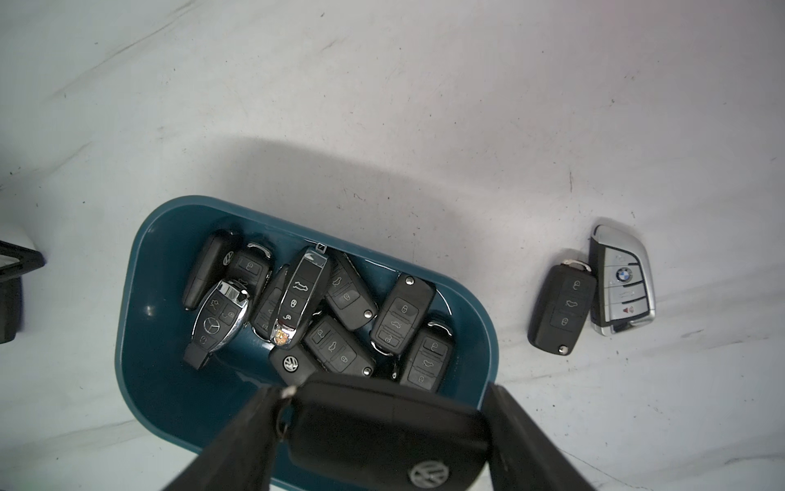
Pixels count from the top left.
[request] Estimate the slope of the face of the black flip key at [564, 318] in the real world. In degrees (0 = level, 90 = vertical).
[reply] 2 degrees.
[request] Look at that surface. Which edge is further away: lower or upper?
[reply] Lower.
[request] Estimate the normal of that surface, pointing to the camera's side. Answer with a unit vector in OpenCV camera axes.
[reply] (-0.05, 0.12, -0.99)
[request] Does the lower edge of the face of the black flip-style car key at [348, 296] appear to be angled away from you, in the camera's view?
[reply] Yes.
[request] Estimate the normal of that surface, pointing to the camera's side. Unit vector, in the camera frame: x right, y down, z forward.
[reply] (0.01, 0.07, -1.00)
